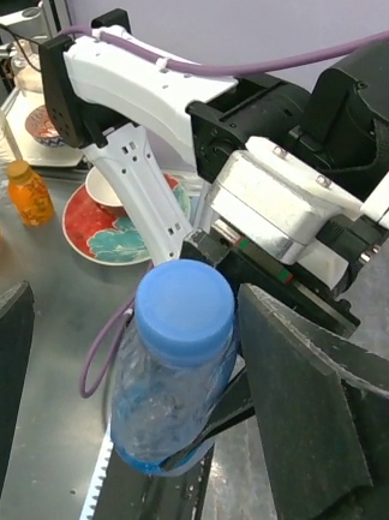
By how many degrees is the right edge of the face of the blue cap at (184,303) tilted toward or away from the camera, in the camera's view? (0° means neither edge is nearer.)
2° away.
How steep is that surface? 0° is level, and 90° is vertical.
7°.
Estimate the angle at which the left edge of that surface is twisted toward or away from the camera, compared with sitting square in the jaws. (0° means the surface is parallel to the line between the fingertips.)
2° away.
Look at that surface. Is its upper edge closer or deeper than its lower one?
Deeper.
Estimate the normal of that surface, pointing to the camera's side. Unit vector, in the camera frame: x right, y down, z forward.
(0.05, -0.50, -0.87)
